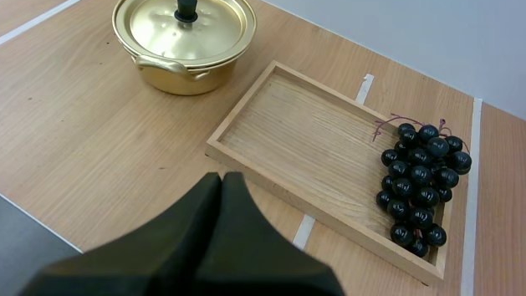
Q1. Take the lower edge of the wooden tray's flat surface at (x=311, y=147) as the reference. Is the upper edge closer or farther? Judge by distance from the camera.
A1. Farther

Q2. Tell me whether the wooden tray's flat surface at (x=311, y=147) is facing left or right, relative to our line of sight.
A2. Right

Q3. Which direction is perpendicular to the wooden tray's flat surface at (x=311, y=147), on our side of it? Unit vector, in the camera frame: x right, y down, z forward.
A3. (0.17, -0.50, -0.85)

